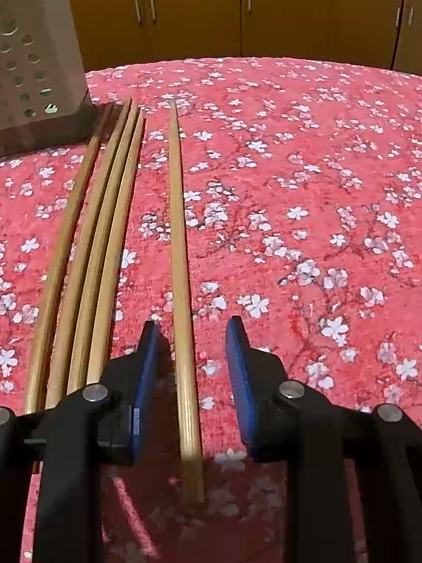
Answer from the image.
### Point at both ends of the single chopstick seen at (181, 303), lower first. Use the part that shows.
(194, 504) and (172, 100)

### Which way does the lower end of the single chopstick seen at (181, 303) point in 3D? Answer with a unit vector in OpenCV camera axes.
x=0.10, y=0.84, z=-0.54

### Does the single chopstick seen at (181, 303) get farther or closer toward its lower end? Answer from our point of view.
Closer

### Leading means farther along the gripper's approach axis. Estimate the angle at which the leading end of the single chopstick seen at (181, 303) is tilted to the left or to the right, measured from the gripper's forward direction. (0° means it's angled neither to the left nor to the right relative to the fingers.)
Left by 5 degrees

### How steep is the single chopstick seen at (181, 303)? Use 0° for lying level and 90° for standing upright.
0 degrees

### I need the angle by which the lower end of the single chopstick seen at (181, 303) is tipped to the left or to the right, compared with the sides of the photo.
Right by 3 degrees

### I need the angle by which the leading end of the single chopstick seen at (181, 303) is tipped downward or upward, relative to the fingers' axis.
Up by 36 degrees

